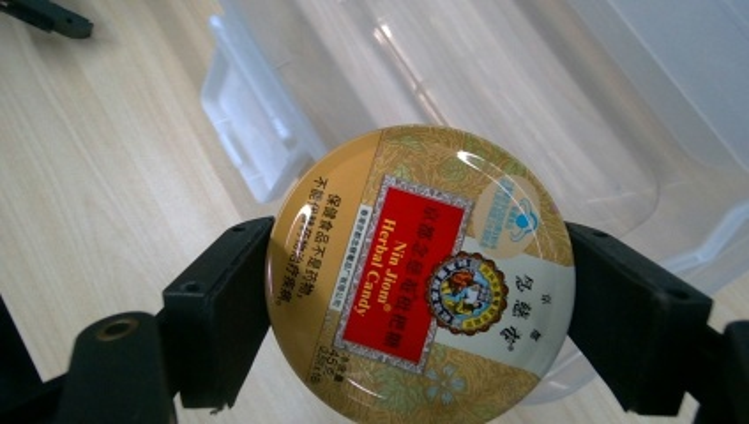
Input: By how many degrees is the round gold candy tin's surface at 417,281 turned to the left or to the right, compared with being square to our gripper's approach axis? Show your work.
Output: Normal (right, down, forward): (-0.04, -0.06, -1.00)
Fingers: (-0.01, -0.29, 0.96)
Result: Left by 3 degrees.
